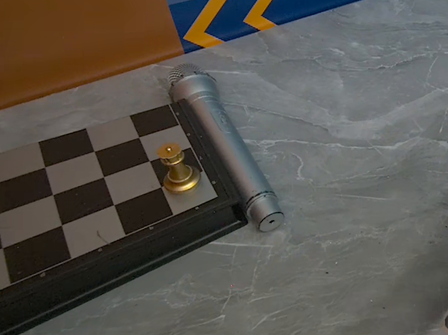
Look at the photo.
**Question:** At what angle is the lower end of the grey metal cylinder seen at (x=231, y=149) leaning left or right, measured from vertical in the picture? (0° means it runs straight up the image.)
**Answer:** 30 deg right

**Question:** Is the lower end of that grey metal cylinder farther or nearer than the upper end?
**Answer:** nearer

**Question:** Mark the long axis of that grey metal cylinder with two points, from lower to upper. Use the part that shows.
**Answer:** (x=276, y=227) and (x=181, y=64)

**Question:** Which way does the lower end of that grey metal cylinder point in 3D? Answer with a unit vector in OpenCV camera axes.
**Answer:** x=0.36, y=0.69, z=-0.63

